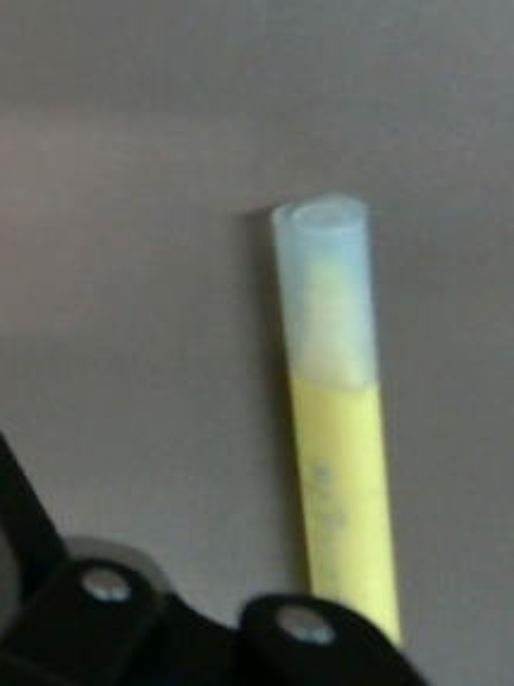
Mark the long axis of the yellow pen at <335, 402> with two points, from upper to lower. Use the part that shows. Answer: <316, 197> and <358, 634>
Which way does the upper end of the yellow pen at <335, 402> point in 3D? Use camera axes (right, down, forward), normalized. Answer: x=-0.04, y=-0.86, z=-0.50
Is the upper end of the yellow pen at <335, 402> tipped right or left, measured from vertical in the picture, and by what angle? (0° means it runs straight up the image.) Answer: 5 degrees left
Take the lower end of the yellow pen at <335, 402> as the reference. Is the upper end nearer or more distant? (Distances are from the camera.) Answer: Nearer
